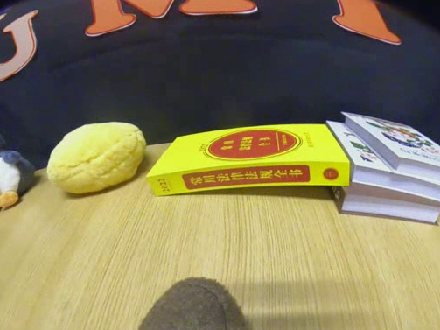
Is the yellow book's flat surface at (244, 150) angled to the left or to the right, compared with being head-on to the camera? to the left
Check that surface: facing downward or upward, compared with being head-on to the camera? upward
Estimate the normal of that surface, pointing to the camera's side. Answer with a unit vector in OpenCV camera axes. [-0.24, -0.87, -0.42]
